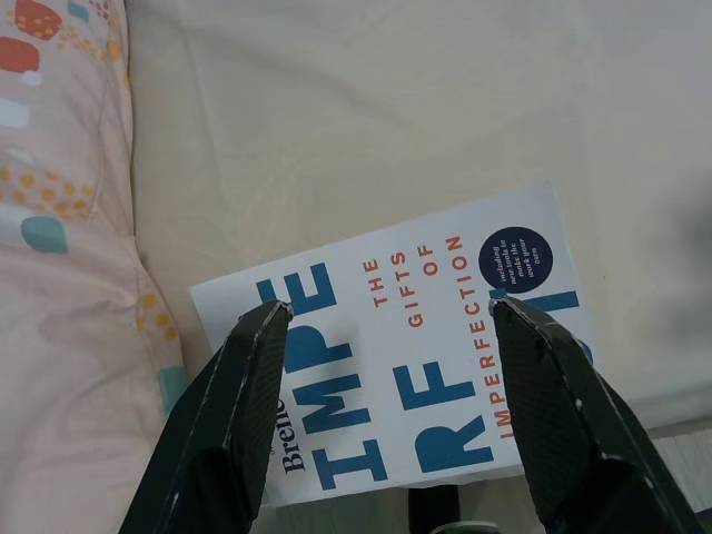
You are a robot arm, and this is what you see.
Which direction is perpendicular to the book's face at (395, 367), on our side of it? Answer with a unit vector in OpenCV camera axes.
x=-0.20, y=0.10, z=-0.97
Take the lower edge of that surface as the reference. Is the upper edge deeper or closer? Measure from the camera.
closer
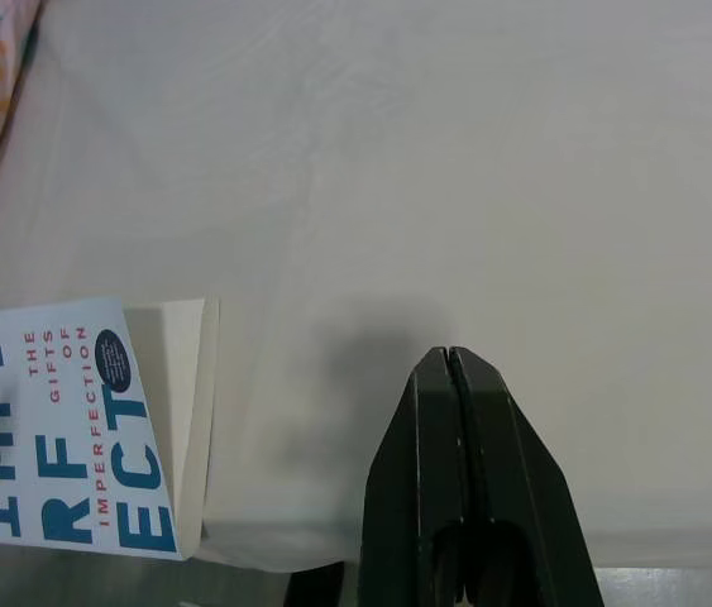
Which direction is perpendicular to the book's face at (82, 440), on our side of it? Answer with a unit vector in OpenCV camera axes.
x=-0.44, y=0.07, z=-0.89
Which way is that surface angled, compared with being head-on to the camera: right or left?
left
